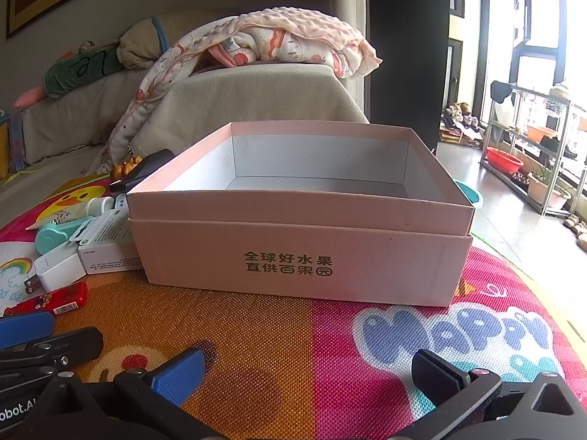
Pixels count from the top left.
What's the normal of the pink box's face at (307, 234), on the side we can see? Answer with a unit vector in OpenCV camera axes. (-0.15, 0.45, -0.88)
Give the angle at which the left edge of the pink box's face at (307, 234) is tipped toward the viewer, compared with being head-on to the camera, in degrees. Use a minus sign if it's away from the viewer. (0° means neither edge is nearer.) -7
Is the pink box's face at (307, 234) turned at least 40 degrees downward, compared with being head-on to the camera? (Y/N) N
